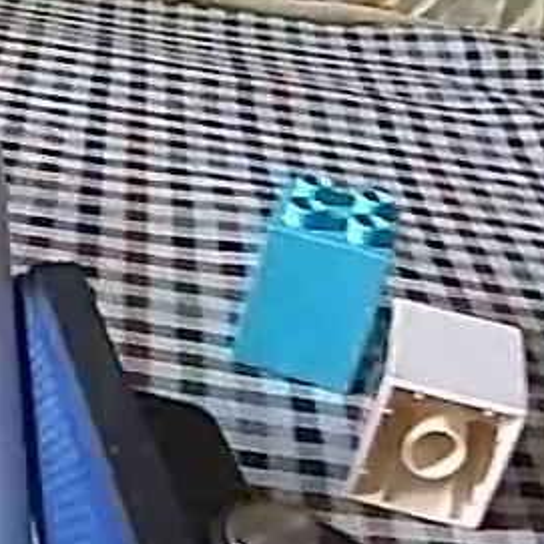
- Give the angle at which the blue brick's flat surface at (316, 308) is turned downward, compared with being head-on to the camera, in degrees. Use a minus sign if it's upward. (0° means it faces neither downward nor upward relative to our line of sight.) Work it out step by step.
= Normal (right, down, forward): (-0.16, 0.38, -0.91)
Result: 24
